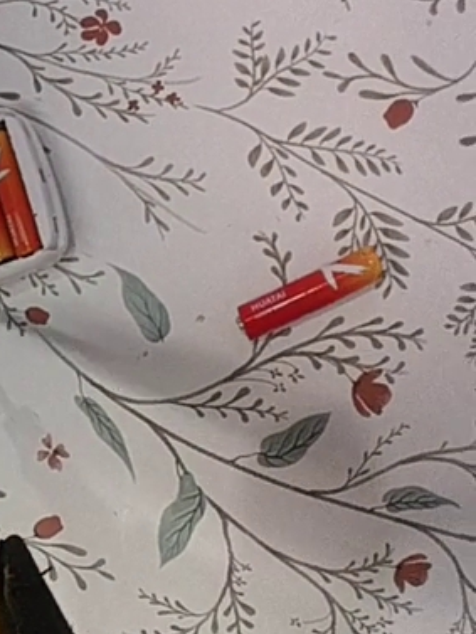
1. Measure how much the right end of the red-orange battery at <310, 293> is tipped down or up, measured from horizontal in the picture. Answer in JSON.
{"direction": "up", "degrees": 26}
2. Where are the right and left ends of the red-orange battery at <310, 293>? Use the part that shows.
<379, 259> and <240, 326>
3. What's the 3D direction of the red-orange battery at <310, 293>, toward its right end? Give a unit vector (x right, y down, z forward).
(0.92, -0.39, -0.08)
